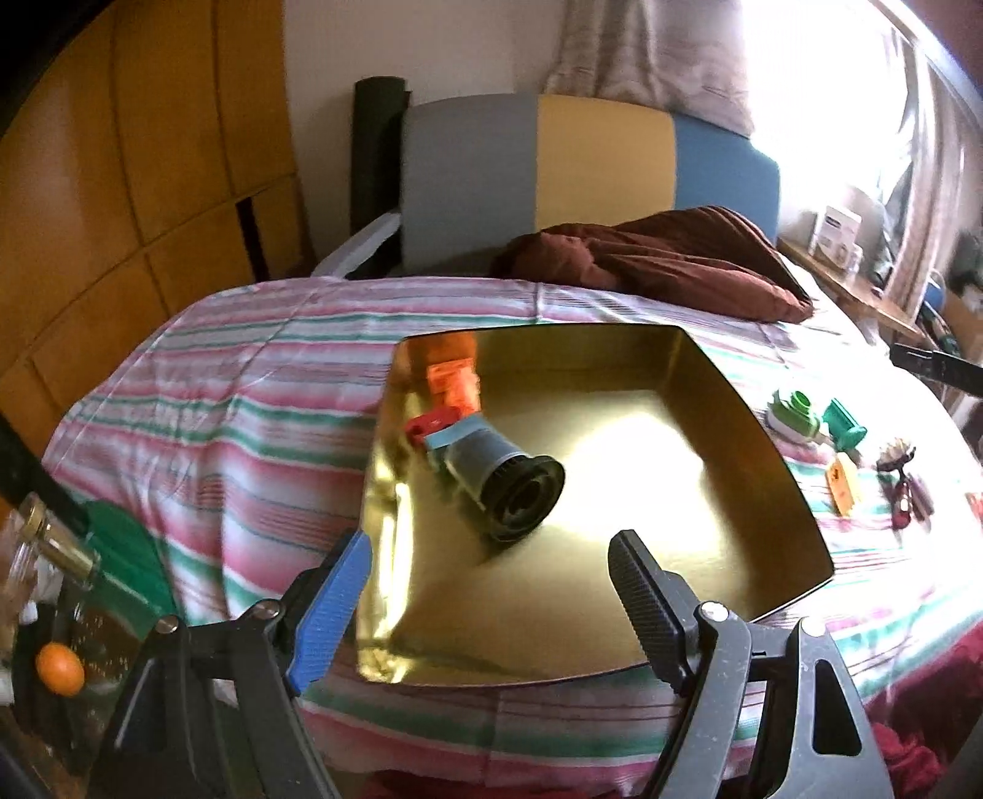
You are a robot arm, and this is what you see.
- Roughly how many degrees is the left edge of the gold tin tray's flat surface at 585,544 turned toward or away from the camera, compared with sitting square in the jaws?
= away by 3°
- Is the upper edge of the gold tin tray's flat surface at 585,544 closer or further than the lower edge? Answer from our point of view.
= further
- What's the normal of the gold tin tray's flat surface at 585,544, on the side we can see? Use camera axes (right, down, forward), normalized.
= (-0.03, -0.75, -0.67)
